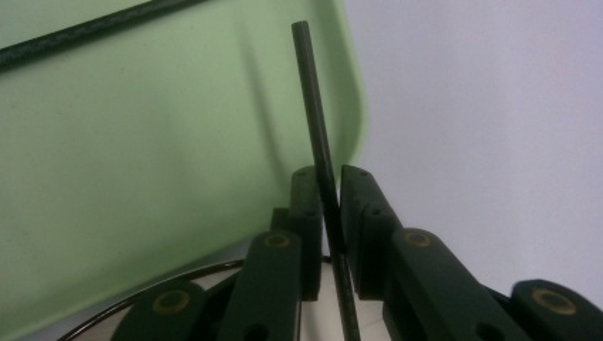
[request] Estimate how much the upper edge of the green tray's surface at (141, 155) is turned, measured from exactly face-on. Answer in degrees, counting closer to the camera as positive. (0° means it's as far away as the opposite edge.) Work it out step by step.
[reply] Normal (right, down, forward): x=0.30, y=0.13, z=-0.94
Result: 5
